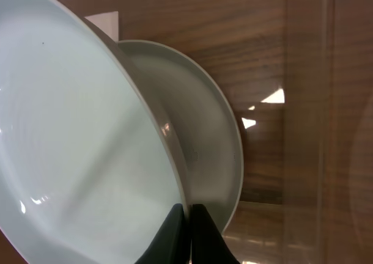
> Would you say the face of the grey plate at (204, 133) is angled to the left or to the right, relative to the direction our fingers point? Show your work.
Normal (right, down, forward): (-0.25, 0.05, -0.97)
Fingers: (0.01, -0.42, 0.91)
Result: left
